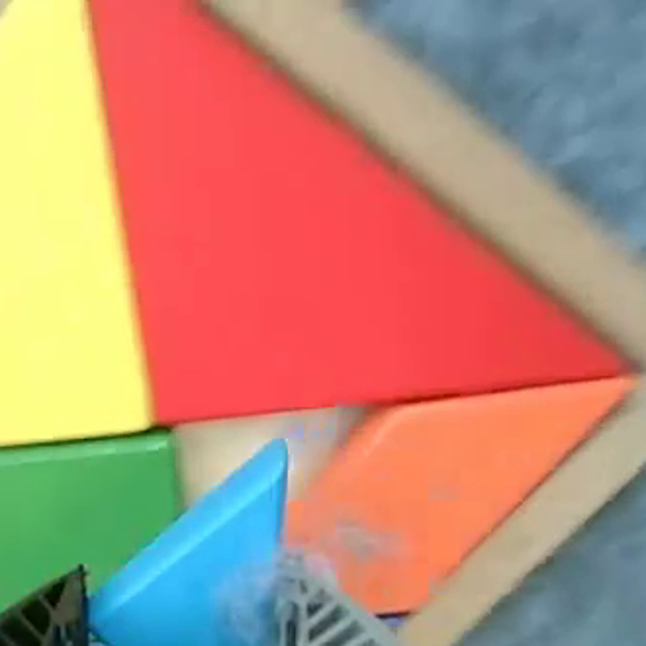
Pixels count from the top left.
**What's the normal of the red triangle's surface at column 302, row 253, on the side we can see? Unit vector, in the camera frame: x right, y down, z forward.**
[0.13, 0.21, -0.97]

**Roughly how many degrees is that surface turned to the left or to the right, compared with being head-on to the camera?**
6 degrees right

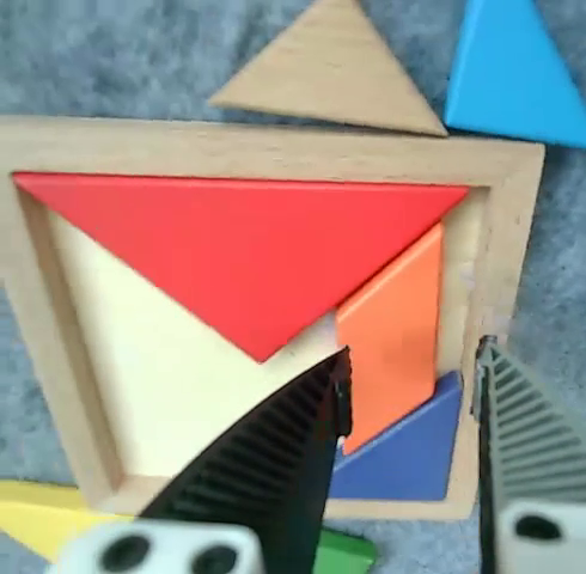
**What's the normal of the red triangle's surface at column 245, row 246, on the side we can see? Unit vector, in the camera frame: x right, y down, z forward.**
[-0.12, 0.53, -0.84]

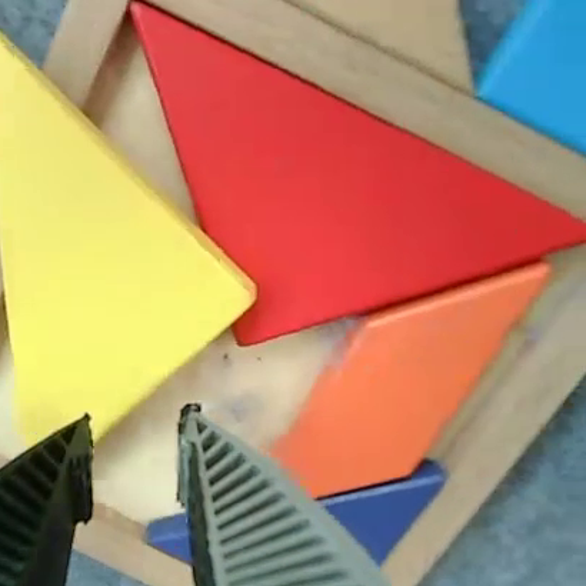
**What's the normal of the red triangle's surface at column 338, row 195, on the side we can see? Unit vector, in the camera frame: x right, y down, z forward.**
[0.11, 0.21, -0.97]

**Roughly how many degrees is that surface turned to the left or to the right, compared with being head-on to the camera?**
10 degrees right

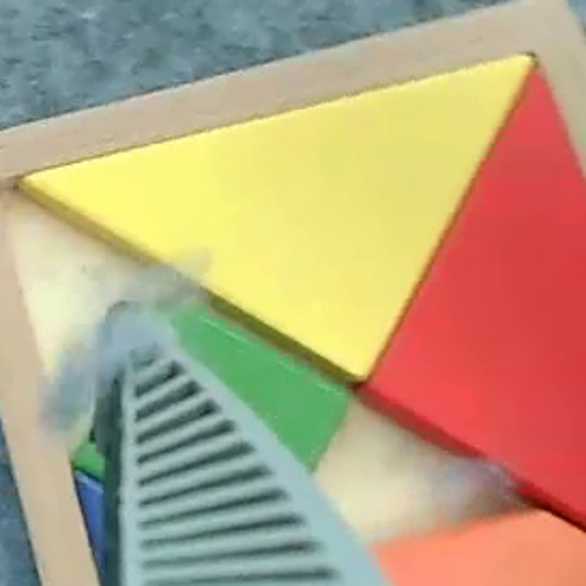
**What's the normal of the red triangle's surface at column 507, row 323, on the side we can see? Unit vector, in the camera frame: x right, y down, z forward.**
[0.30, -0.14, -0.95]

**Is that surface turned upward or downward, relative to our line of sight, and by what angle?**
8 degrees up

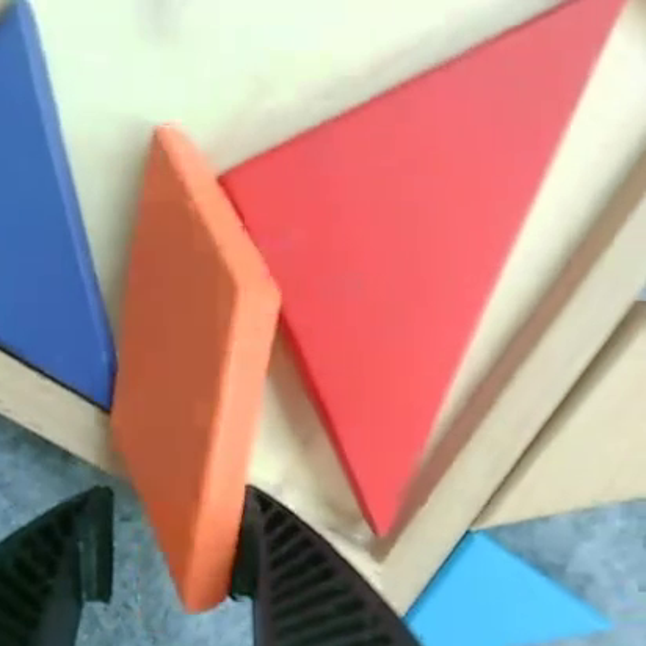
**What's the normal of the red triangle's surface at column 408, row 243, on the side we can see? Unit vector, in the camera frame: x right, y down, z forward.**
[0.22, 0.14, -0.97]

